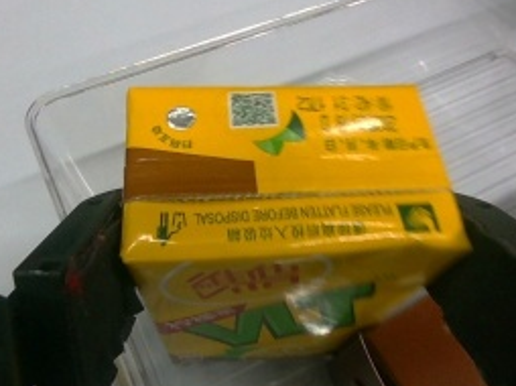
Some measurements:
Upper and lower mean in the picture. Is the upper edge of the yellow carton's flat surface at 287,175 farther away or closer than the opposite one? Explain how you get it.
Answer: Normal (right, down, forward): [0.06, -0.45, -0.89]
Result: Farther away.
